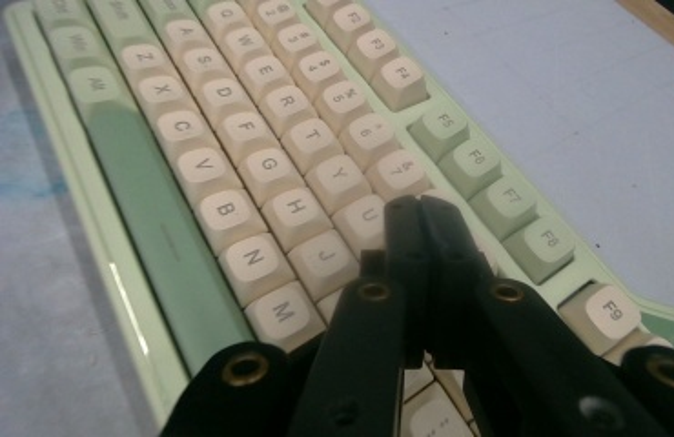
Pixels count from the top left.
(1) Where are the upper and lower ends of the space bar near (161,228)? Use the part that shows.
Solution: (95,80) and (221,359)
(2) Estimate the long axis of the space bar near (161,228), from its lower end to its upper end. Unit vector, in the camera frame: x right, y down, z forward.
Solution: (-0.50, -0.76, 0.41)
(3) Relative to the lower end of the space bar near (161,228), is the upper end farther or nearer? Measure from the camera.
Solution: farther
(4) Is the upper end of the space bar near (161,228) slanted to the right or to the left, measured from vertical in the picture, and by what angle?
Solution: 24 degrees to the left
